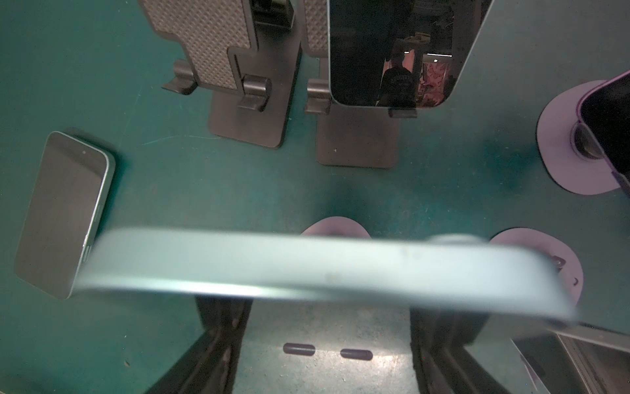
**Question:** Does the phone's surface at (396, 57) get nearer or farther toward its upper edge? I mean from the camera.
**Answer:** nearer

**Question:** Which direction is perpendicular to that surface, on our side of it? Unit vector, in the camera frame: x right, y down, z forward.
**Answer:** [-0.12, 0.83, -0.54]

